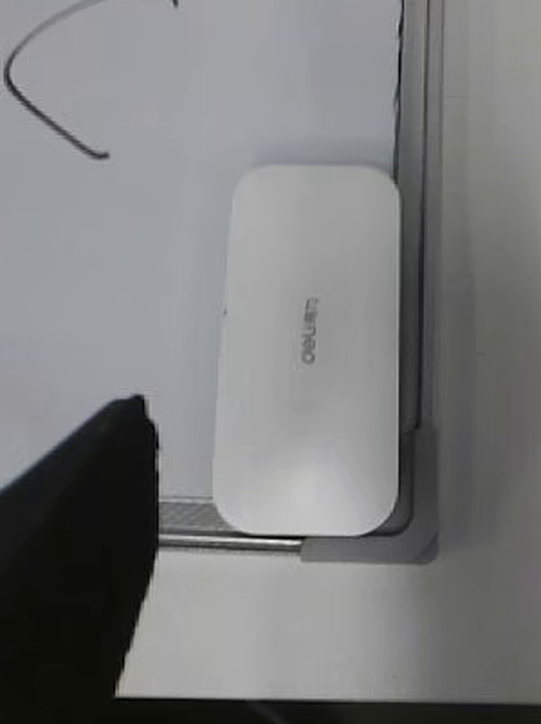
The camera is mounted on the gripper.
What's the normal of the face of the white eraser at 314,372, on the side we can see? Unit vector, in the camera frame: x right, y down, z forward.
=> [-0.11, -0.22, -0.97]
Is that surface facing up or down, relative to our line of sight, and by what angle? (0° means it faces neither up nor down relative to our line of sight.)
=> 12 degrees up
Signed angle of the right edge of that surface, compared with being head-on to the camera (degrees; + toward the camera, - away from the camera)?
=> 4
